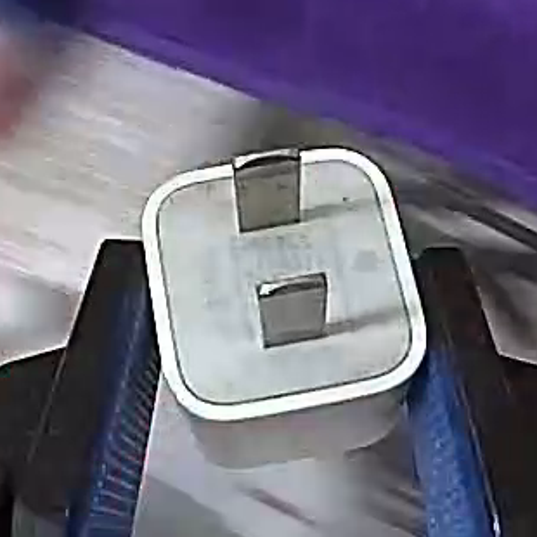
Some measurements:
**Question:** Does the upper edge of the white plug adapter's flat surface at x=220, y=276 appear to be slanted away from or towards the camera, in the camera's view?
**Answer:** away from the camera

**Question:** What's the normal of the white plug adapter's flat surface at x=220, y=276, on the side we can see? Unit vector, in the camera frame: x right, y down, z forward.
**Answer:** (-0.02, -0.28, -0.96)

